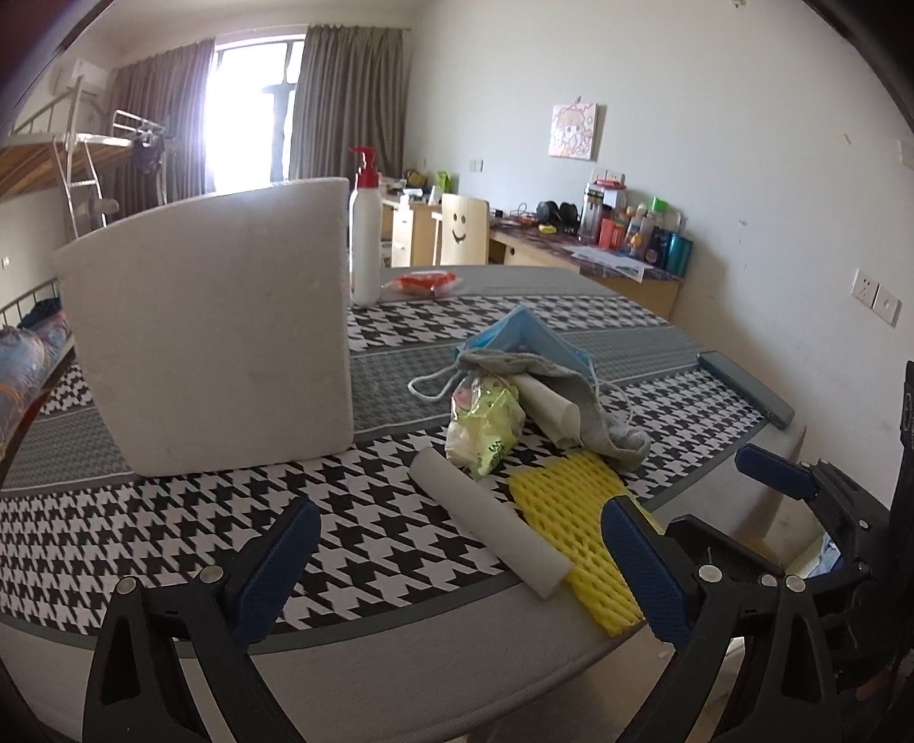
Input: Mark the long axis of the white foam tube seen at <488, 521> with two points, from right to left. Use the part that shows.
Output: <561, 584> and <417, 454>
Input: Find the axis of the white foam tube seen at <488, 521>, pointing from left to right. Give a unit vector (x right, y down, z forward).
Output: (0.66, 0.45, -0.60)
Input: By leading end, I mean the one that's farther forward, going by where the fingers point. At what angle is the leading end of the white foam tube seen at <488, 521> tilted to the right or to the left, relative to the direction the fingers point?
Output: Left by 44 degrees
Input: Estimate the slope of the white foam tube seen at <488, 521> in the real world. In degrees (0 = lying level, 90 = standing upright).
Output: 0 degrees
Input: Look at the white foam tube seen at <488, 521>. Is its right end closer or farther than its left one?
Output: Closer
